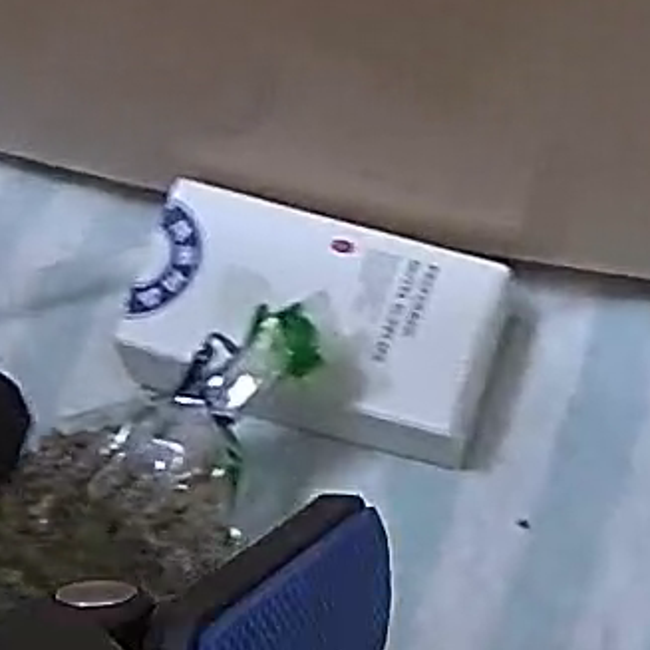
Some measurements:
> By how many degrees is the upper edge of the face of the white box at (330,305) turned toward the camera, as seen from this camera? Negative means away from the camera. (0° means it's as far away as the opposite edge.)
-23
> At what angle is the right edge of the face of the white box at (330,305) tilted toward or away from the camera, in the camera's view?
Toward by 13 degrees
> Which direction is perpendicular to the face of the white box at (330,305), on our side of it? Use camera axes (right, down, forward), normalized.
x=-0.21, y=-0.36, z=-0.91
